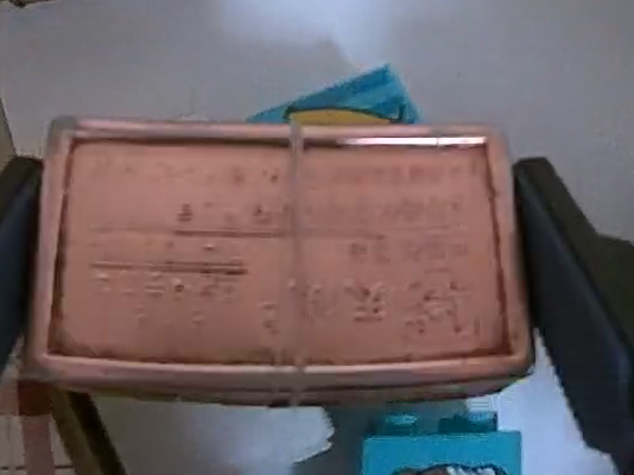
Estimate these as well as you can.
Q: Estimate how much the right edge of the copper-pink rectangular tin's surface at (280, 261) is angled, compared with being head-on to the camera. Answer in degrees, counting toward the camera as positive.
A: -3
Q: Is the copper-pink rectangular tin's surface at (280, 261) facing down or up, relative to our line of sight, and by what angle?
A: 13° up
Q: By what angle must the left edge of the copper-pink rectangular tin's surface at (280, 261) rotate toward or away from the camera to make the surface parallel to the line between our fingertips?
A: turn it 2° away from the camera
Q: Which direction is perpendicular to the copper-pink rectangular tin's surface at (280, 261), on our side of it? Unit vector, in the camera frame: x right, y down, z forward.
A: (0.09, -0.26, -0.96)
